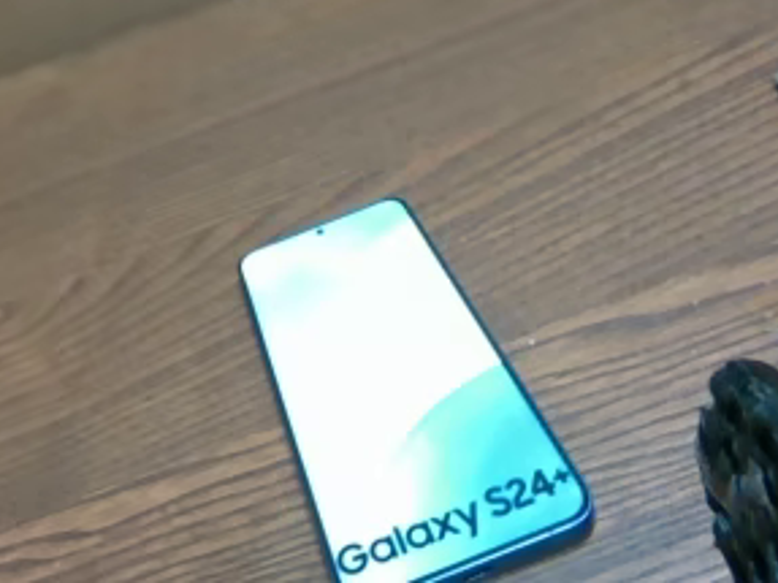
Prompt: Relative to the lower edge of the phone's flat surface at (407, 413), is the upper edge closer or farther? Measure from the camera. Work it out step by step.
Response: Normal (right, down, forward): [-0.21, -0.69, -0.70]
Result: farther

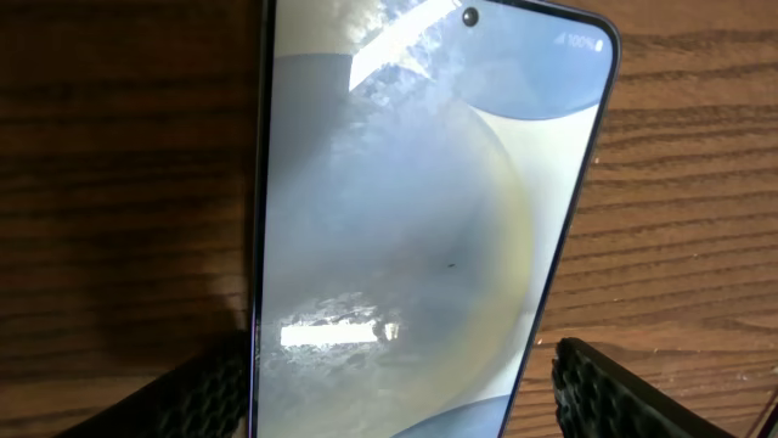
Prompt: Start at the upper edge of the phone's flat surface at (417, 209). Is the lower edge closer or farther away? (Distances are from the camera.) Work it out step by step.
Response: Normal (right, down, forward): [0.22, 0.34, -0.92]
Result: farther away

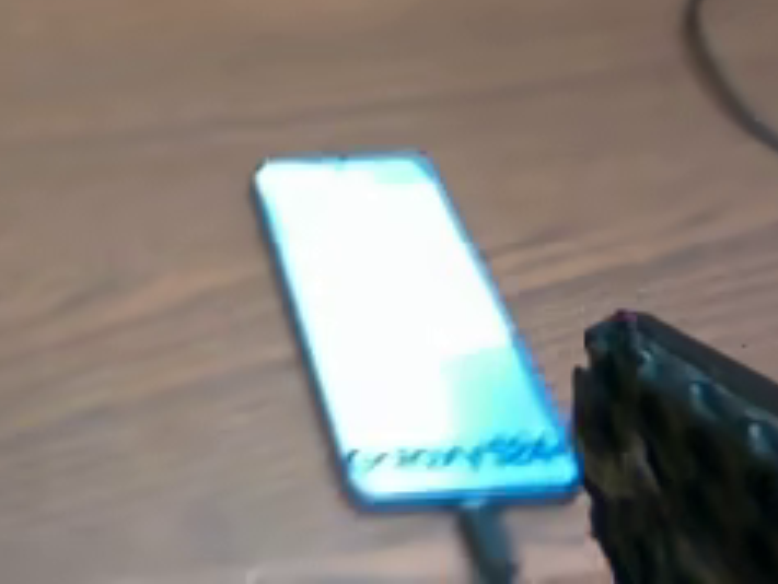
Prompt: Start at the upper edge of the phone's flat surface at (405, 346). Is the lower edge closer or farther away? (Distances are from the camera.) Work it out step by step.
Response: Normal (right, down, forward): [0.16, -0.67, -0.72]
Result: closer

